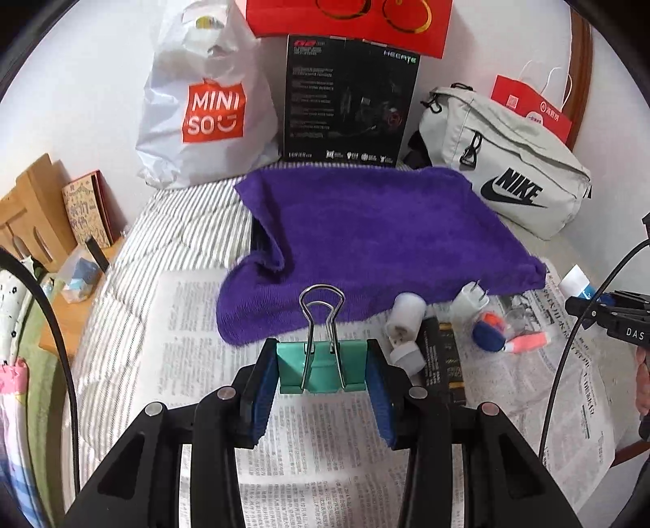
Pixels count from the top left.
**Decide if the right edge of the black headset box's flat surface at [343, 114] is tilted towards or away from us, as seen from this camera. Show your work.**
Normal (right, down, forward): [0.10, 0.74, -0.67]
Result: Away.

